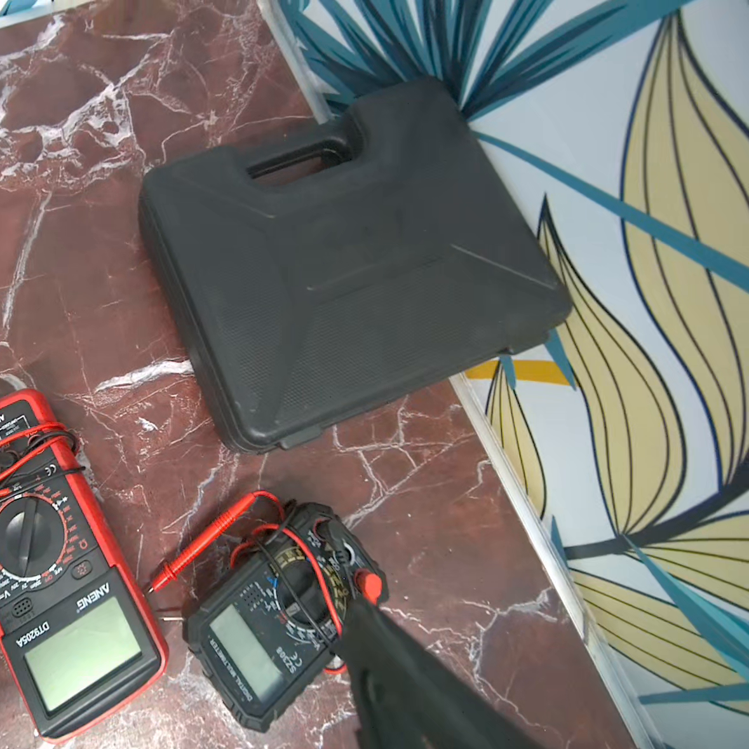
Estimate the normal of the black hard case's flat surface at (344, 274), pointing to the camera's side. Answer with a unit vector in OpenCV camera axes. (0.50, -0.22, -0.84)
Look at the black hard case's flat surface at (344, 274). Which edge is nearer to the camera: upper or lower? lower
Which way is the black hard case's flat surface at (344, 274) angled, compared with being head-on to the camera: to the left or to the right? right
